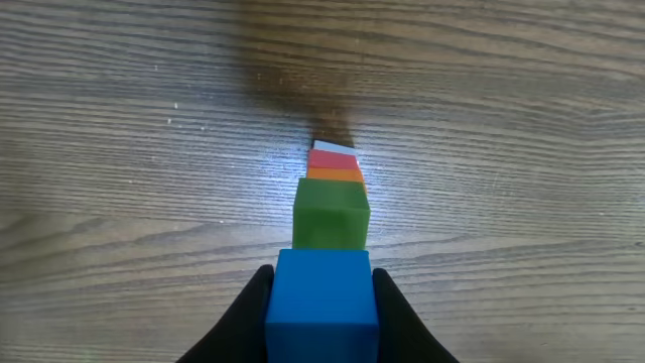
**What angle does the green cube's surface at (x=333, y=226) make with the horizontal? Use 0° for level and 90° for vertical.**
3°

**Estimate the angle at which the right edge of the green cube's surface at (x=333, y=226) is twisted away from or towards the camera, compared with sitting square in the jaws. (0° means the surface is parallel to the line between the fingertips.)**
towards by 1°

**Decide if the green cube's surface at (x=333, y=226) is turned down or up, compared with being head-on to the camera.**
down

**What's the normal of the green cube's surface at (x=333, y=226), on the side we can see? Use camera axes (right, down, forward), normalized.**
(-0.04, 0.37, -0.93)

